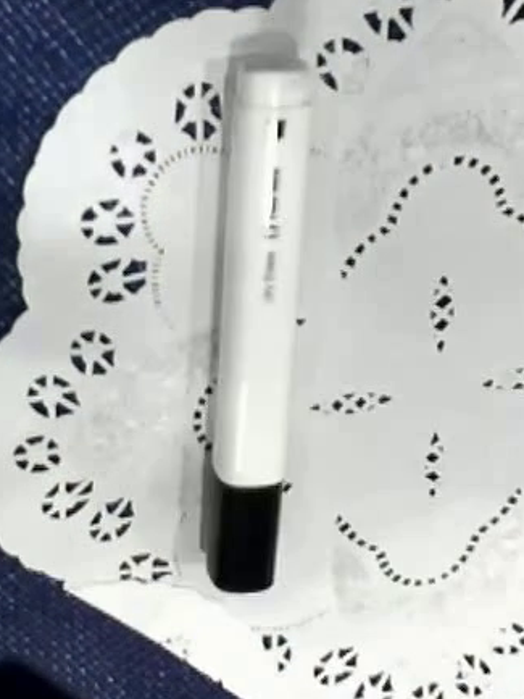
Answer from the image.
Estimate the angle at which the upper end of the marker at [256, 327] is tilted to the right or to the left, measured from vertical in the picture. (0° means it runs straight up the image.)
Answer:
3° right
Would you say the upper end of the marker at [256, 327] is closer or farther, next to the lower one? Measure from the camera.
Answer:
Closer
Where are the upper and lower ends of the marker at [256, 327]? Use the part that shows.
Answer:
[270, 58] and [243, 592]
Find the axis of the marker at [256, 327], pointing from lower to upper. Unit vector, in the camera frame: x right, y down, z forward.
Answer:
(0.05, -0.91, -0.42)
